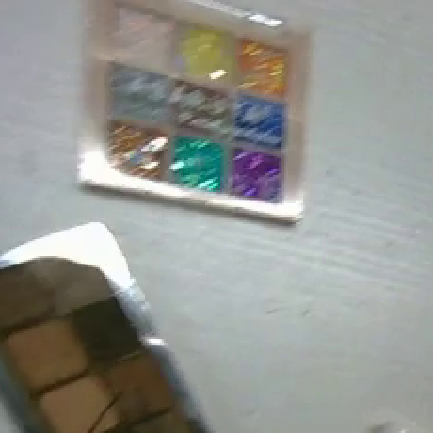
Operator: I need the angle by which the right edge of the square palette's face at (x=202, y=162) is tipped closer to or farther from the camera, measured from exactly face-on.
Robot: farther from the camera by 4°
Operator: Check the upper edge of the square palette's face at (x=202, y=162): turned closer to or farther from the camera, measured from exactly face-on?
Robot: farther from the camera
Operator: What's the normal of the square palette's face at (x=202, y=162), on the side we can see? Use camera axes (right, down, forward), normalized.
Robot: x=0.07, y=-0.20, z=-0.98
